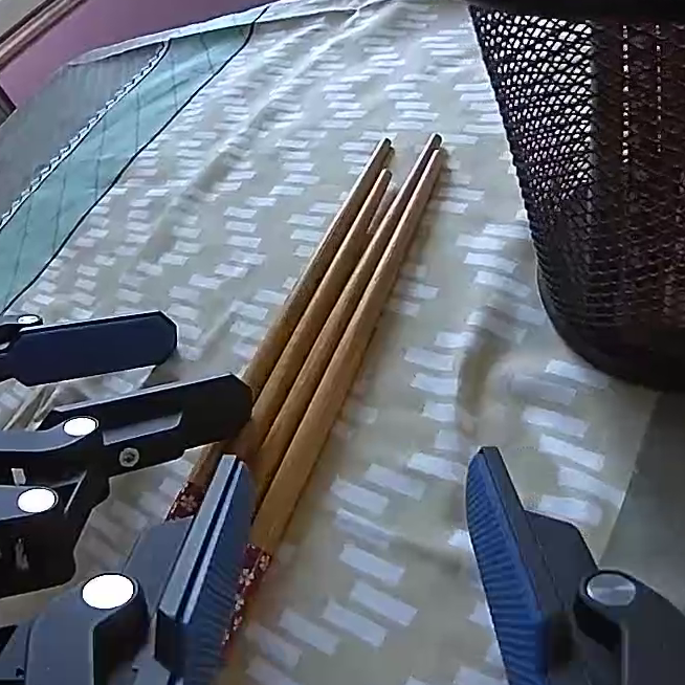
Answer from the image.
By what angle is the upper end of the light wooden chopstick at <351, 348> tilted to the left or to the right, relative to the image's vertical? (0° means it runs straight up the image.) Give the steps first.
Ends: upper <442, 149>; lower <260, 547>
Result: 25° right

